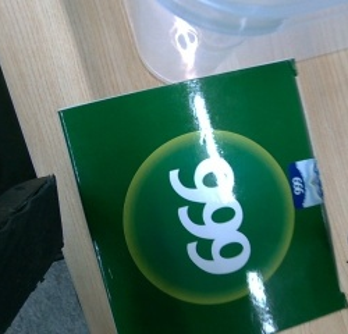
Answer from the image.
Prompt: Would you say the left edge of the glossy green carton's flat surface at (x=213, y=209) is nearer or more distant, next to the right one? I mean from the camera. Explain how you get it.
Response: Normal (right, down, forward): [0.09, 0.01, -1.00]
Result: nearer

